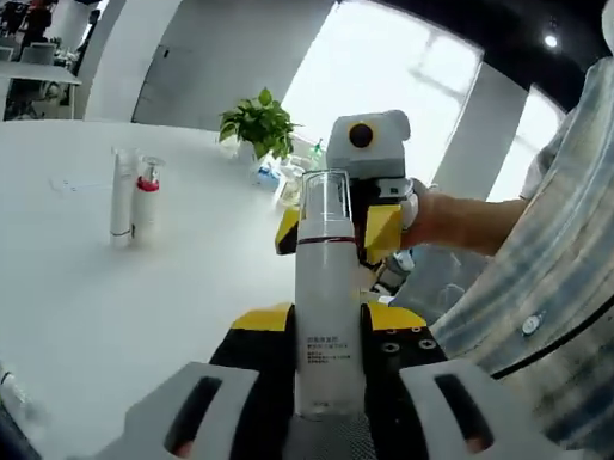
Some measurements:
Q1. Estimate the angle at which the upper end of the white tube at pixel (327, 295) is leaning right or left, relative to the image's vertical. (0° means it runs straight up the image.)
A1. 2° left

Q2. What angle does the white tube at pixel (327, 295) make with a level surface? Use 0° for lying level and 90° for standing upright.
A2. 42°

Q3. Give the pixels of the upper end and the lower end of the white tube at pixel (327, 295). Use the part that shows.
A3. (323, 171) and (331, 416)

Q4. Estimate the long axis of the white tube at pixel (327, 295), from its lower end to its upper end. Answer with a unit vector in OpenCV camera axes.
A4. (0.00, -0.95, 0.32)

